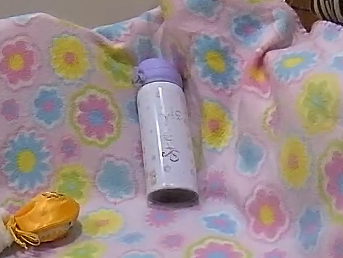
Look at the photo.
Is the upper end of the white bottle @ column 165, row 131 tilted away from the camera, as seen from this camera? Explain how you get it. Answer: Ends: upper column 154, row 58; lower column 173, row 204
Axis, lower to upper (right, down, forward): x=-0.09, y=-0.87, z=0.48
Result: yes
